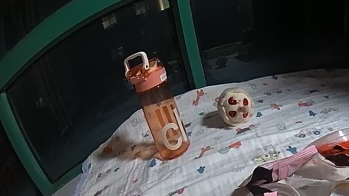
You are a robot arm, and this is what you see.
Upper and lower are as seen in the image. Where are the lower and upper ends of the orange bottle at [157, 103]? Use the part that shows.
[179, 155] and [139, 51]
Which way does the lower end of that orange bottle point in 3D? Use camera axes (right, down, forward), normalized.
x=0.37, y=0.90, z=0.22
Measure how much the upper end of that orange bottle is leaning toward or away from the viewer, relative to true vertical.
1° away
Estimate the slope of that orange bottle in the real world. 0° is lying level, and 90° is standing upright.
88°
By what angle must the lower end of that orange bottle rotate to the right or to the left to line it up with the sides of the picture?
turn it 21° left
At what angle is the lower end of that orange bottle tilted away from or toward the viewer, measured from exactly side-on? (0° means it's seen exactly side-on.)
13° away
